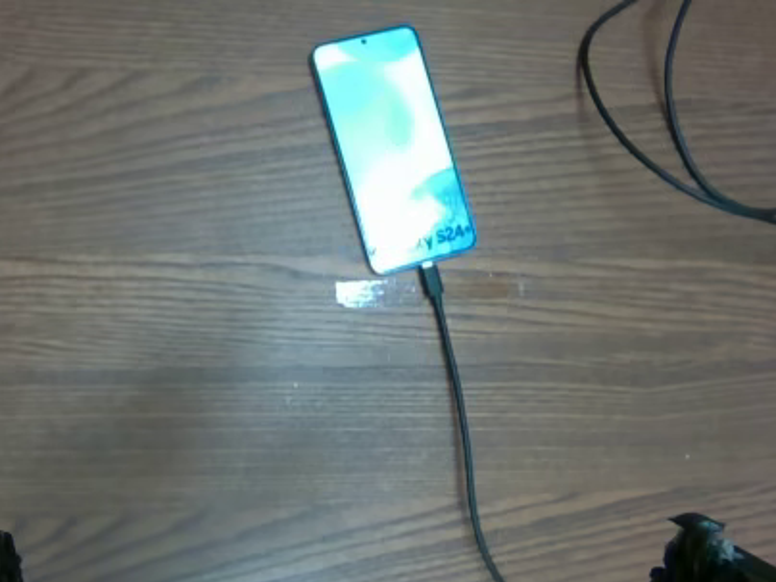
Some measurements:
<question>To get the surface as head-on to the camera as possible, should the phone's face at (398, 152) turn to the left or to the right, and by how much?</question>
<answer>turn it 14° left</answer>
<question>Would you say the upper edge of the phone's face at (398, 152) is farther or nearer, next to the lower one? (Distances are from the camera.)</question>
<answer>farther</answer>
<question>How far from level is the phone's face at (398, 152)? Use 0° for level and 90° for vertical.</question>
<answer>2°</answer>
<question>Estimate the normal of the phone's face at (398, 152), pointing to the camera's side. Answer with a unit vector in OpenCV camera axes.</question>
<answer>(0.21, -0.10, -0.97)</answer>
